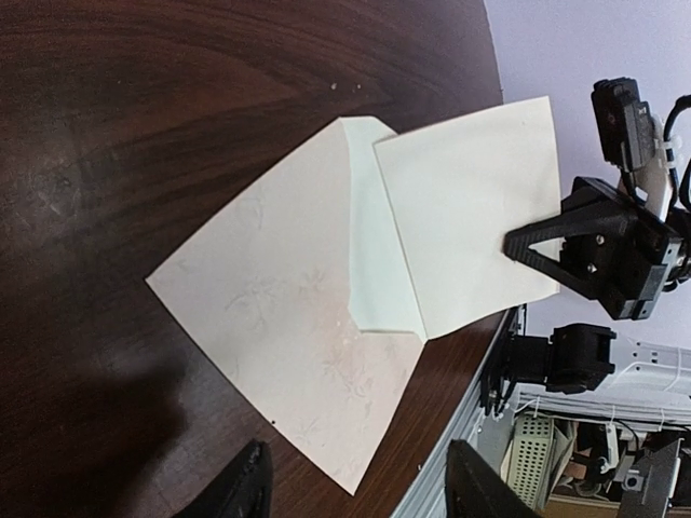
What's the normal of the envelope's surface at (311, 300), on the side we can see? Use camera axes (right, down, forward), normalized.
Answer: (0.81, 0.02, -0.59)
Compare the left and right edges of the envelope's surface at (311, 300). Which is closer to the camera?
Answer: Left
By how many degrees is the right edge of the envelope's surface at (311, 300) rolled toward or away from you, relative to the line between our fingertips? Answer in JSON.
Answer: {"direction": "away", "degrees": 56}
